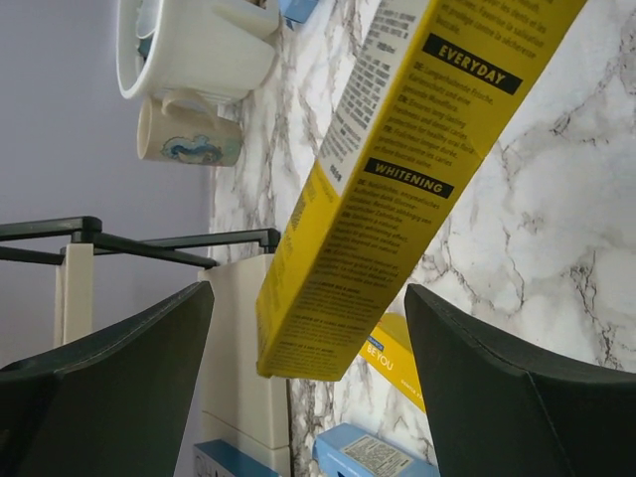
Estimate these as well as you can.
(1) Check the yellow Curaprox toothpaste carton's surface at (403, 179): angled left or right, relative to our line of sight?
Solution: Right.
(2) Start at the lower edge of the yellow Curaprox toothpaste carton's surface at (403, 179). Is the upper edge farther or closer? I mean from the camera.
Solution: Closer.
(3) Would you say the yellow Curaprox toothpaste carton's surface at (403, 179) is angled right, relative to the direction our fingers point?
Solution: Yes.
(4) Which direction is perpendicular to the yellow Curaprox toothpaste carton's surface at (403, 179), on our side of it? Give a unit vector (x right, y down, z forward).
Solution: (0.14, 0.55, -0.83)
